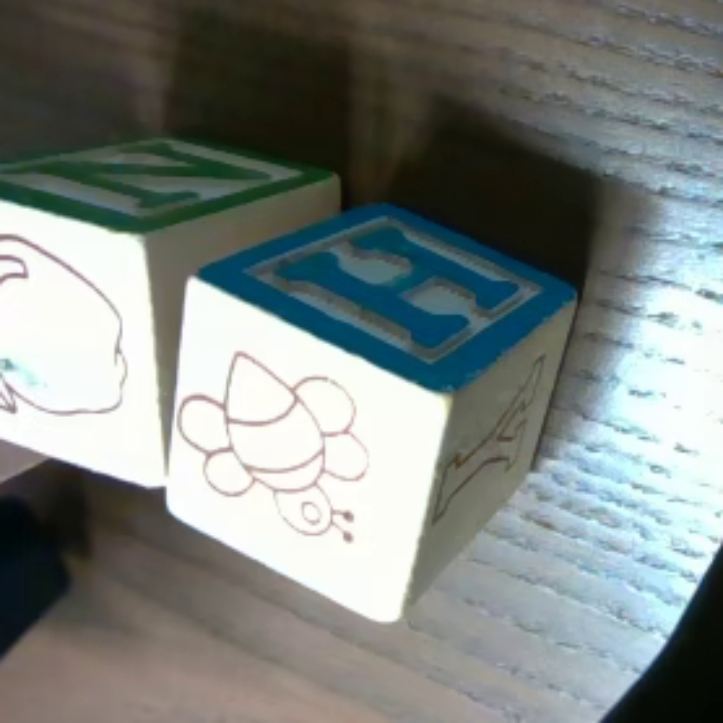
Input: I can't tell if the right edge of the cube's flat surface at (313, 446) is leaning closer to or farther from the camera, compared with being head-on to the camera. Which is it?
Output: closer to the camera
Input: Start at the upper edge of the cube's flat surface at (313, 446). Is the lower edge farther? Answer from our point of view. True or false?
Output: true
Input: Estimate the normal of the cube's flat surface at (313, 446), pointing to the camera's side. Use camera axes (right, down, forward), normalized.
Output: [-0.59, 0.36, -0.72]
